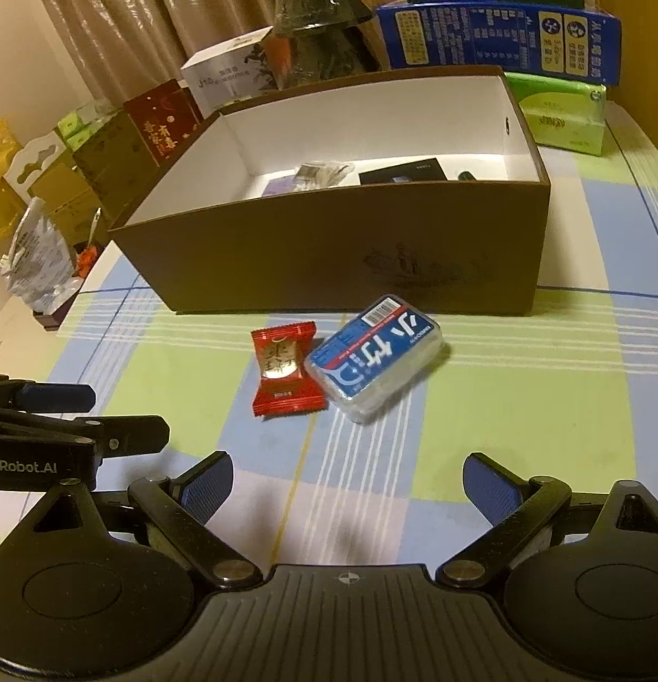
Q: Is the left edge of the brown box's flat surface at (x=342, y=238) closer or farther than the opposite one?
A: Farther.
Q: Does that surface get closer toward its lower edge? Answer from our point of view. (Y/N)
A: N
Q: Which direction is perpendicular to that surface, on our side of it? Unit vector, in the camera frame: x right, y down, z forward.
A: x=-0.21, y=0.83, z=-0.51
